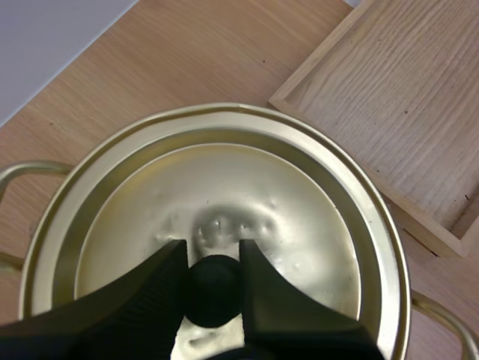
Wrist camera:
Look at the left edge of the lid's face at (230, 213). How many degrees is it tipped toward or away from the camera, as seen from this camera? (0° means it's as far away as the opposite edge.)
away by 3°

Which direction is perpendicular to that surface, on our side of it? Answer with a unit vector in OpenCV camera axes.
[-0.02, -0.13, -0.99]

